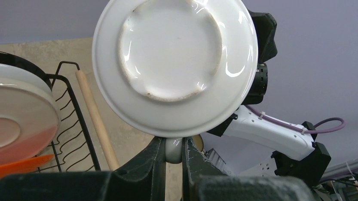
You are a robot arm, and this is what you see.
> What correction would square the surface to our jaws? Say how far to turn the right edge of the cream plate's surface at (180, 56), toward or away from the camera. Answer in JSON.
{"turn": "away", "degrees": 4}
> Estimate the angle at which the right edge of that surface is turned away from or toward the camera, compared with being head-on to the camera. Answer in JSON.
{"direction": "toward", "degrees": 5}
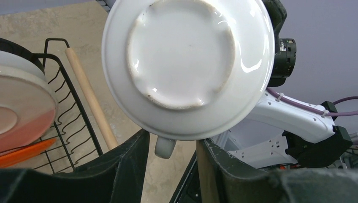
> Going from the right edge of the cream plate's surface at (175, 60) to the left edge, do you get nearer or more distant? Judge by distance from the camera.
More distant
